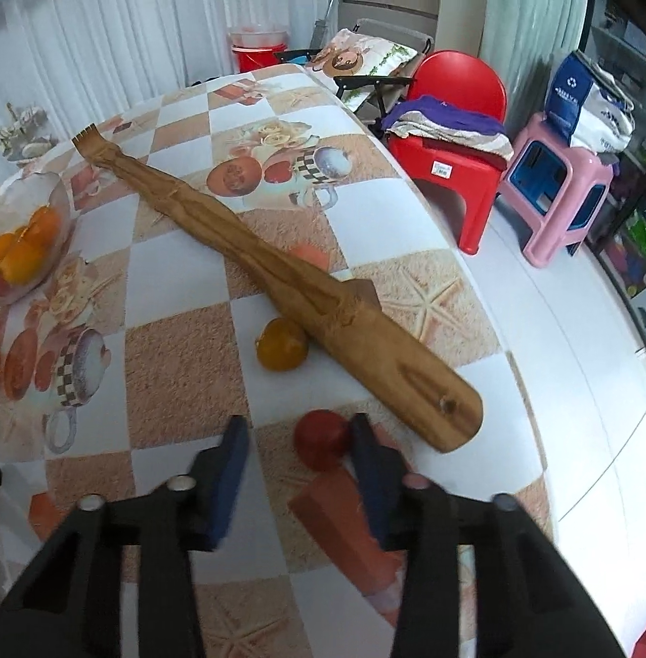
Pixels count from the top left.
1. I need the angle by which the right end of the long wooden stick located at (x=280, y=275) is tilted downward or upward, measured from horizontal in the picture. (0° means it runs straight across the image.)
37 deg down.
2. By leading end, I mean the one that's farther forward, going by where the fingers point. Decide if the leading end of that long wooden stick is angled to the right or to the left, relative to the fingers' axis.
Left.
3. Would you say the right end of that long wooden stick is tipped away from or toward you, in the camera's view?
Toward.
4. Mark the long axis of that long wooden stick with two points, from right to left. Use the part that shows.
(x=475, y=434) and (x=75, y=136)
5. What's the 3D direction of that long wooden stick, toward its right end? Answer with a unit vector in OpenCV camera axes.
x=0.74, y=0.60, z=-0.30
